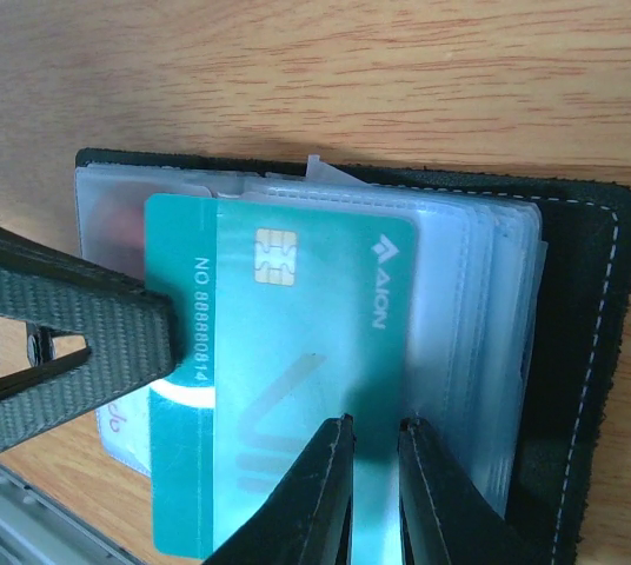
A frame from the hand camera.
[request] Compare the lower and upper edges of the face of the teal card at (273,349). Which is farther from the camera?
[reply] lower
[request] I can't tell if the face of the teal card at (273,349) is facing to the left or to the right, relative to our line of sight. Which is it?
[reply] left
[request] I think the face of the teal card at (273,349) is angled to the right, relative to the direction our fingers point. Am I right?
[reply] no
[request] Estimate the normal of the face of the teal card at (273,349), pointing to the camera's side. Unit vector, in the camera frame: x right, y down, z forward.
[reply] x=-0.38, y=0.18, z=-0.91
